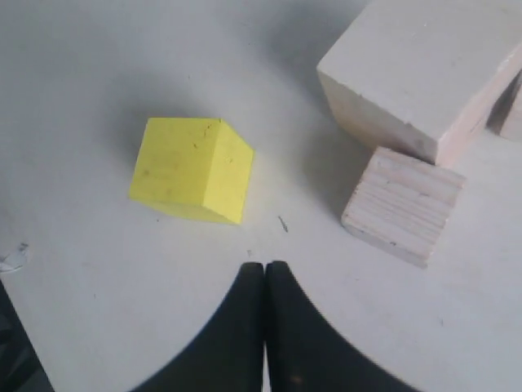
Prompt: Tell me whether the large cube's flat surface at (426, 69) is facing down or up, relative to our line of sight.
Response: Up

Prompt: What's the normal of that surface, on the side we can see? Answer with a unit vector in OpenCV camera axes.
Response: (-0.36, -0.26, -0.90)

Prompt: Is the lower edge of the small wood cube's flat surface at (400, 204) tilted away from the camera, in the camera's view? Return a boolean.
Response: False

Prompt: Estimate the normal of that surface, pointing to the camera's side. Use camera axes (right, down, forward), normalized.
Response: (-0.36, -0.27, -0.89)

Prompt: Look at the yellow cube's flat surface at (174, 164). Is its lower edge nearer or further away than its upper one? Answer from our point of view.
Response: Nearer

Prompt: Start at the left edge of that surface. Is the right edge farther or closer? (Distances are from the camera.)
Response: Closer

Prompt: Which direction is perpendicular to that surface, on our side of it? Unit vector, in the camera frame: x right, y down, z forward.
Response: (-0.35, -0.28, -0.90)

